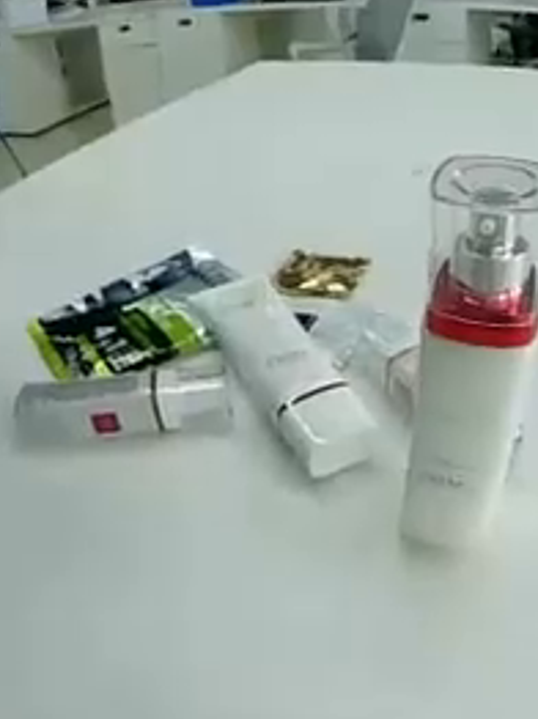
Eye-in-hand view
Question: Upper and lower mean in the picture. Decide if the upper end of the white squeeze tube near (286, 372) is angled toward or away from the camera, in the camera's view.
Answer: Away

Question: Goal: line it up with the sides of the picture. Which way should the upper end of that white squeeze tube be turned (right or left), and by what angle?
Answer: Turn it 35° right

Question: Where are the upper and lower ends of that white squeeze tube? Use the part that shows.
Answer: (219, 276) and (354, 467)

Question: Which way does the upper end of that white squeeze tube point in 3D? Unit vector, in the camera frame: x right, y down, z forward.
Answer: [-0.34, -0.51, 0.79]

